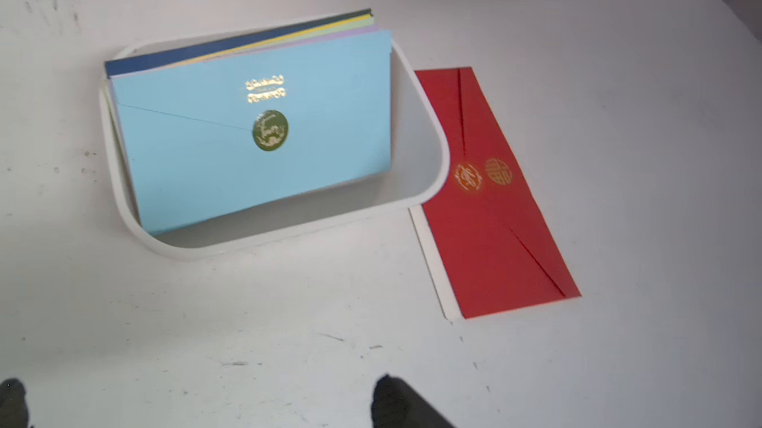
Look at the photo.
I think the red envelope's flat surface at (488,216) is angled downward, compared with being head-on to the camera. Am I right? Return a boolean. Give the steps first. Normal (right, down, forward): [0.47, -0.33, -0.82]
Result: false
